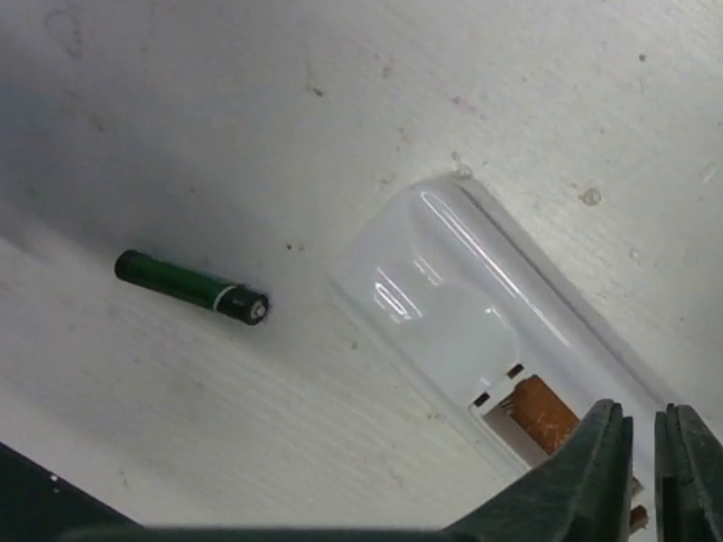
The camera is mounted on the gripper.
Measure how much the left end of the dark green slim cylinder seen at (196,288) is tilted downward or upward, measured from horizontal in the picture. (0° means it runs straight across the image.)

upward by 17 degrees

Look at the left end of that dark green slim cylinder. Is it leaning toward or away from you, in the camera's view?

away from me

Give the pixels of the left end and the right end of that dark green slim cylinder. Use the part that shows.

(115,264) and (268,310)

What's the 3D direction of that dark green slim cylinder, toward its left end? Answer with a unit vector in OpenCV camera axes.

x=-0.88, y=-0.27, z=0.40

